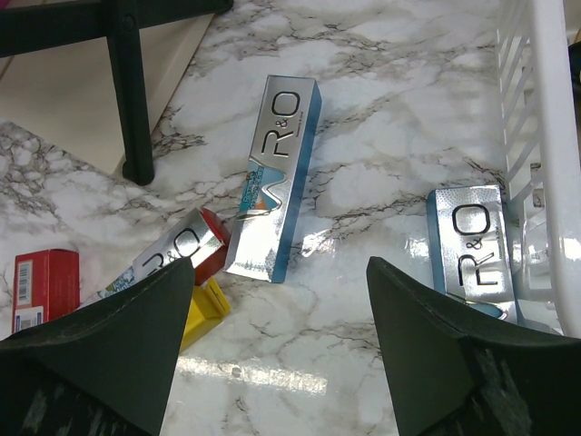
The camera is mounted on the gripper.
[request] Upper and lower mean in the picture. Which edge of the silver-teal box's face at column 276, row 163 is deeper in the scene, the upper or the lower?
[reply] Upper
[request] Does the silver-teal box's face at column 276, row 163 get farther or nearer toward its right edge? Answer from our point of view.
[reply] Nearer
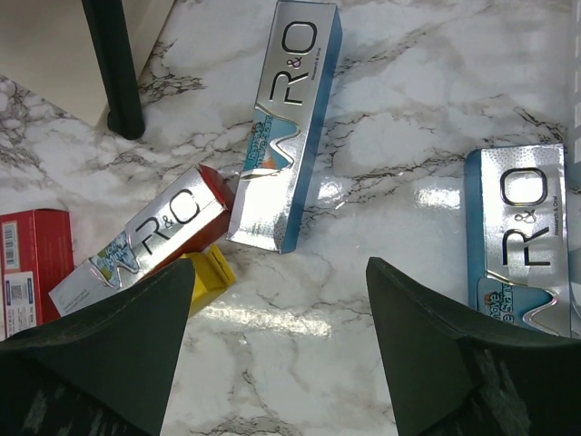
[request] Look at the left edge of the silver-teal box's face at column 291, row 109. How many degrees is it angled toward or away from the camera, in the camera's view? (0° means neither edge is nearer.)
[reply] 17° away
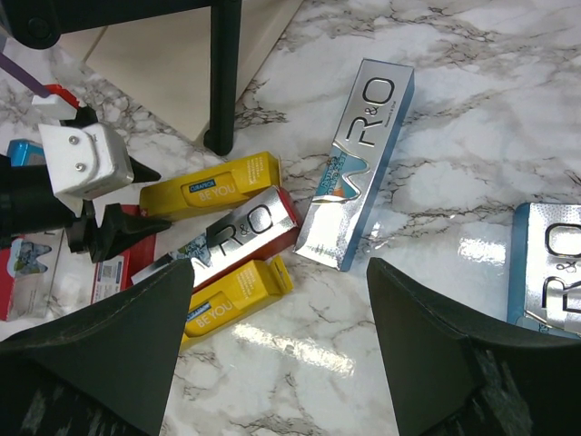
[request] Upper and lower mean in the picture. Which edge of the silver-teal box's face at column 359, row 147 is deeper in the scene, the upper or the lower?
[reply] Upper
